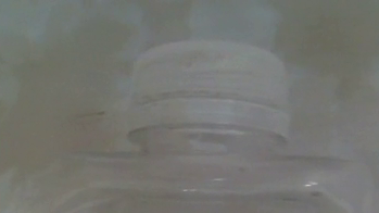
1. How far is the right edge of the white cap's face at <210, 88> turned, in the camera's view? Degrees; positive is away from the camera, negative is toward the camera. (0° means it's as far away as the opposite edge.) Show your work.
Normal (right, down, forward): x=-0.13, y=-0.22, z=-0.97
Result: -5
